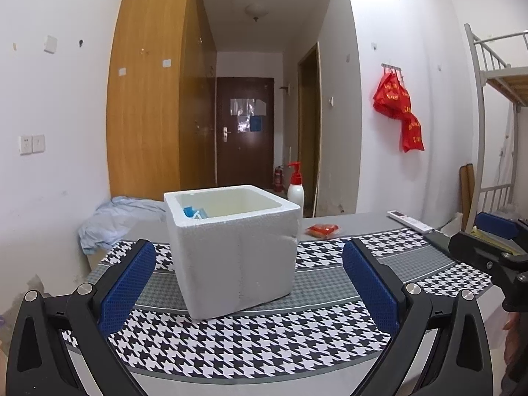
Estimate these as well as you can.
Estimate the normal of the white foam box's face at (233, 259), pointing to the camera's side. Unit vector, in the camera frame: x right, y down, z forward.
[0.50, 0.24, -0.83]
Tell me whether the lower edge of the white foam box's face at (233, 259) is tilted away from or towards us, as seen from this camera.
Away
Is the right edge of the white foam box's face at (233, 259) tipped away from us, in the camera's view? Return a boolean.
True
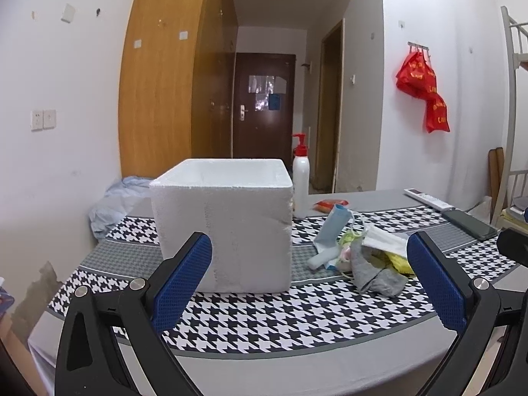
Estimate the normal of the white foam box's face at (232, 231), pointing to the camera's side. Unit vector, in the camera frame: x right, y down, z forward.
[0.03, 0.34, -0.94]
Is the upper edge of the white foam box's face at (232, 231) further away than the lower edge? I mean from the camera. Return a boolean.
False
